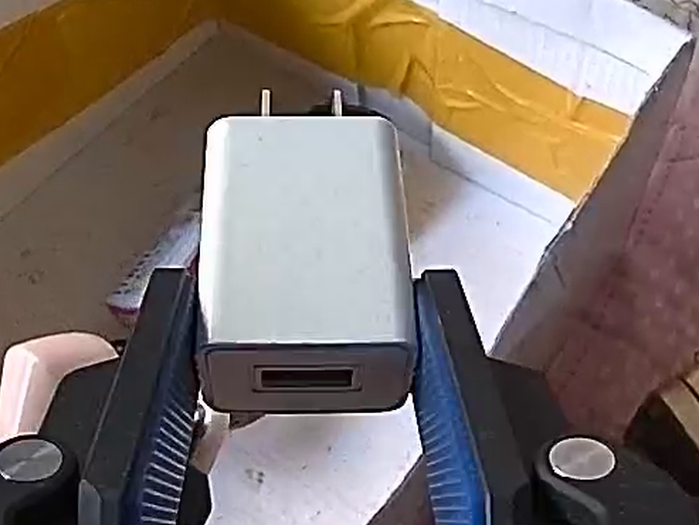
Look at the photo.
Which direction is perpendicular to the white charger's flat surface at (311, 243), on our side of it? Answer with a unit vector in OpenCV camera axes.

x=0.05, y=-0.57, z=-0.82

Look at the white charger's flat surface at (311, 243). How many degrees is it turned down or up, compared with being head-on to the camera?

up by 36°

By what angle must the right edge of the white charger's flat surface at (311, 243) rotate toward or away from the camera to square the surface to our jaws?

turn it toward the camera by 1°

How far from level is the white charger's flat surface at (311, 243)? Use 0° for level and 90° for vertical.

8°

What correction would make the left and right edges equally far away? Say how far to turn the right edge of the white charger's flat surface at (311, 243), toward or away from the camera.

turn it toward the camera by 1°

